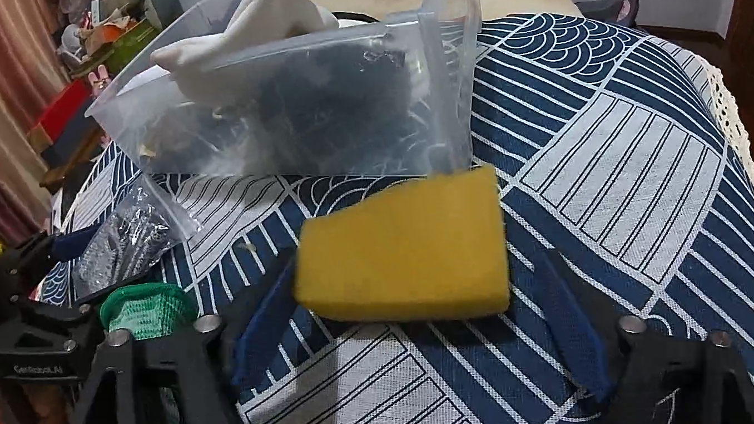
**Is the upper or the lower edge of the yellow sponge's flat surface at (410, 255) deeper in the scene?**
The upper edge.

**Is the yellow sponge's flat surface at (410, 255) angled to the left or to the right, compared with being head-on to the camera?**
To the left.

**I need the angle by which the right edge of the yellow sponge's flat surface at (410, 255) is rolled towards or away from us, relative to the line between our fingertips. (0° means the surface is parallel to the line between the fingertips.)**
14° towards us.

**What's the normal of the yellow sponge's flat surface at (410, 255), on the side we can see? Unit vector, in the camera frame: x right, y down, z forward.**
x=-0.34, y=-0.43, z=-0.84

